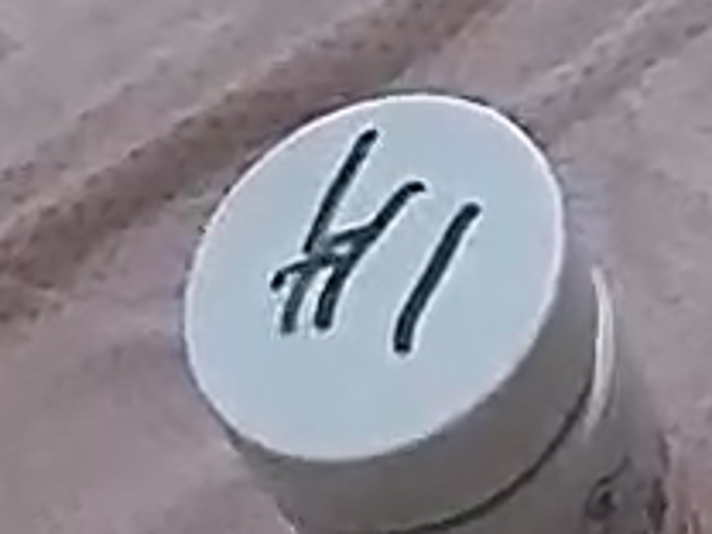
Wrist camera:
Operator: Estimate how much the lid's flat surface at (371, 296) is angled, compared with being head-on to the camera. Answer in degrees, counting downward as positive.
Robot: -35
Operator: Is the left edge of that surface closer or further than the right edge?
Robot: further
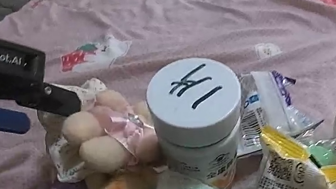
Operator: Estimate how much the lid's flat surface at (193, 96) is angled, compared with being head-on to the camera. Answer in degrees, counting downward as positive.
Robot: -41
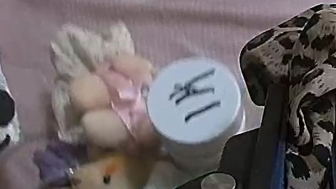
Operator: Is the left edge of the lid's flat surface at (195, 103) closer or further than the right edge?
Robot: further
